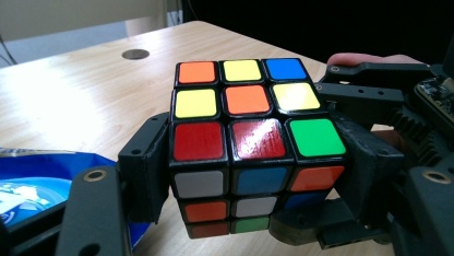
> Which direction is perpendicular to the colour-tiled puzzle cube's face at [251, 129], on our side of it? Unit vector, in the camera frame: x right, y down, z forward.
(0.03, -0.64, -0.77)
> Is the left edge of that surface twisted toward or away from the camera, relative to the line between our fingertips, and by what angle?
toward the camera by 1°
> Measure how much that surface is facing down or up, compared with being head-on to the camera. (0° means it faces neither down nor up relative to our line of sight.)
up by 40°
